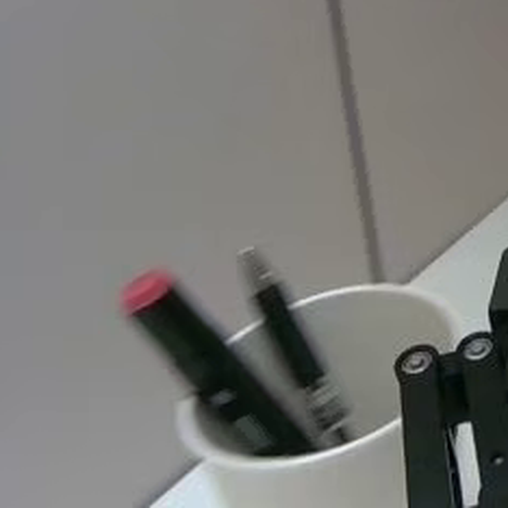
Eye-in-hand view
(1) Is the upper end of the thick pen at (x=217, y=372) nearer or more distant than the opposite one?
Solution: Nearer.
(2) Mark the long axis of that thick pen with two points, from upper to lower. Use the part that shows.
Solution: (x=136, y=278) and (x=297, y=466)
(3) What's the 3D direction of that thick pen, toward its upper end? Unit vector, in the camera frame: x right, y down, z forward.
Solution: (-0.53, -0.72, -0.45)
